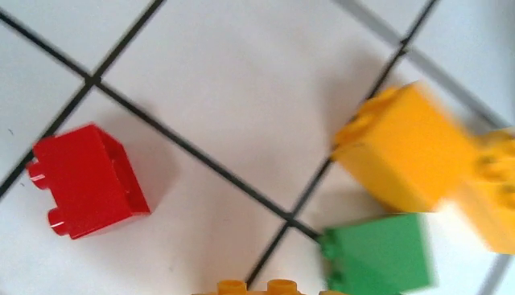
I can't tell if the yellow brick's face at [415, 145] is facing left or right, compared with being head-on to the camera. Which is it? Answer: Right
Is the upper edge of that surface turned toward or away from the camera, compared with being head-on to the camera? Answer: Away
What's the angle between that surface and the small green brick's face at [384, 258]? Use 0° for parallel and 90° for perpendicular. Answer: 2°
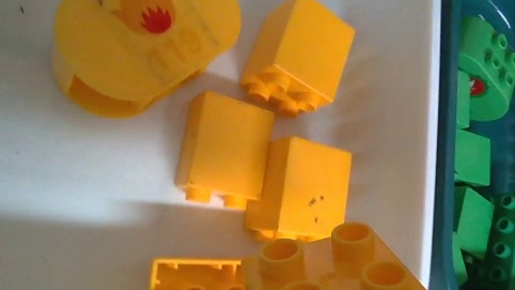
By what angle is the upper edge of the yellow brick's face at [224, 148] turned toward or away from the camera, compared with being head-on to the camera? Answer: 9° away
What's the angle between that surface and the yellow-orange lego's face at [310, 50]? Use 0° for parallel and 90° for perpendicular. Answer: 4°
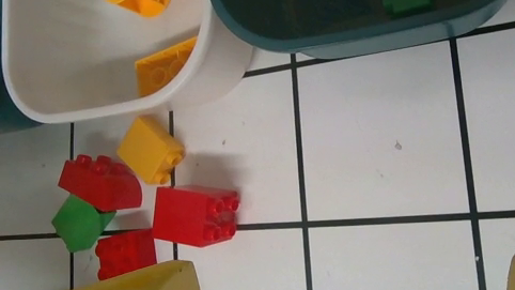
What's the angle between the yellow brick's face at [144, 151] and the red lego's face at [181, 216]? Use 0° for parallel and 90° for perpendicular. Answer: 1°
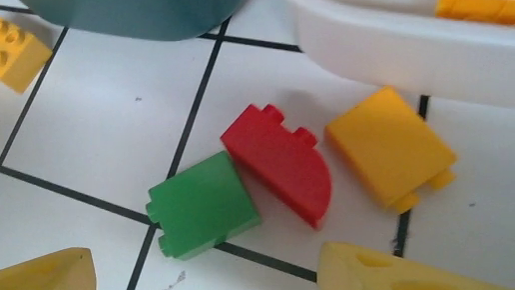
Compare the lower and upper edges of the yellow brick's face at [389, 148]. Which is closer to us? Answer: Lower
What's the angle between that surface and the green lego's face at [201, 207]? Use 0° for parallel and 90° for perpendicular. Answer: 0°
